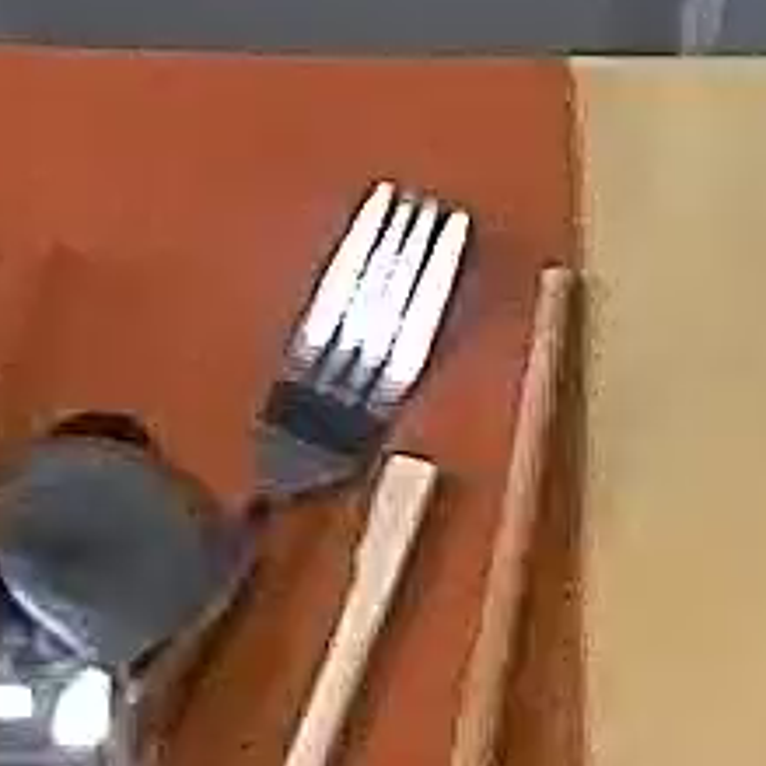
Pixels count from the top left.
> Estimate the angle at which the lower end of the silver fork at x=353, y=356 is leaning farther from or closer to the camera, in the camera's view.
Closer to the camera by 25 deg.
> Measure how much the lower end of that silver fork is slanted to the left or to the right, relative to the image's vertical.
To the left by 27 deg.
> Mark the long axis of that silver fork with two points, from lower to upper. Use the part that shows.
x=272, y=514 and x=433, y=197
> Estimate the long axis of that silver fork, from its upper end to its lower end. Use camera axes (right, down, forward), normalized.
x=-0.39, y=0.82, z=-0.41
